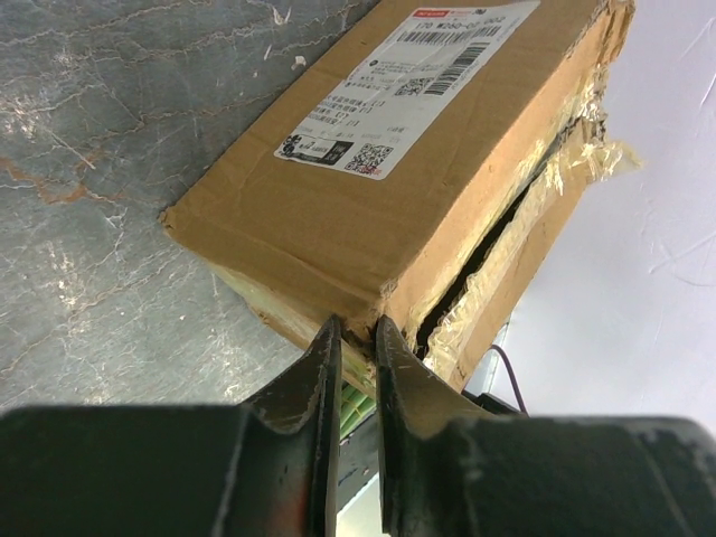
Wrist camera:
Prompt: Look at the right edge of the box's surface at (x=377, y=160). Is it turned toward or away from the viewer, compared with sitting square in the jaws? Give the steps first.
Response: Normal (right, down, forward): x=-0.34, y=-0.58, z=-0.74
Line between the fingertips: x=1.00, y=-0.01, z=-0.01
Result: Toward

